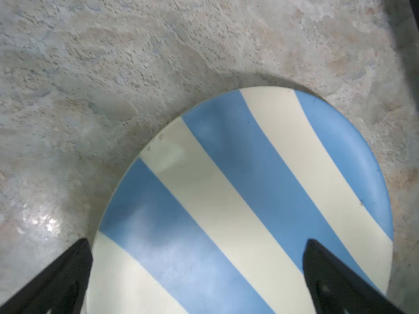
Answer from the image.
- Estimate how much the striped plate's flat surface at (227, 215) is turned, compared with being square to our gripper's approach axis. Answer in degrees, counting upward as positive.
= 24
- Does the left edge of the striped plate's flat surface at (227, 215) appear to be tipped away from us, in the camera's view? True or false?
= false
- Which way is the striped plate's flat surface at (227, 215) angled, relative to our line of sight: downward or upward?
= downward
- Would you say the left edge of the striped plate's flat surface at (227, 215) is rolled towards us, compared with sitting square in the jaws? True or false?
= true
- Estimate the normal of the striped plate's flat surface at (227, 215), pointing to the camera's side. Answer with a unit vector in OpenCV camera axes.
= x=0.31, y=0.19, z=-0.93
